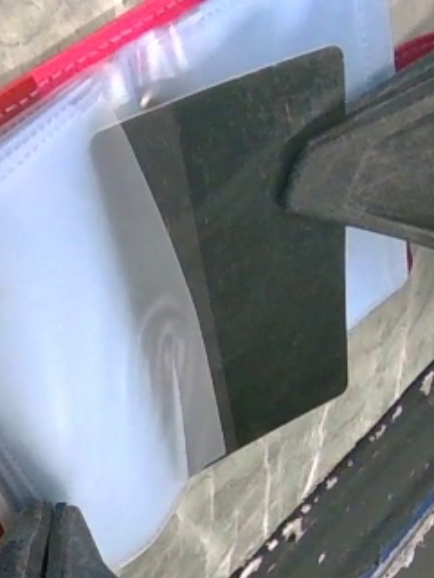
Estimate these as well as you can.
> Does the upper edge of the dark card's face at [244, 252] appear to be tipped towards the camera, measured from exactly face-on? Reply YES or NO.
YES
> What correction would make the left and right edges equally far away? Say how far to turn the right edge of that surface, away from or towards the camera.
Turn it 37 degrees towards the camera.
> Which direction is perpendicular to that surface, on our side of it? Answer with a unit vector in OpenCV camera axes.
[0.55, 0.30, -0.78]
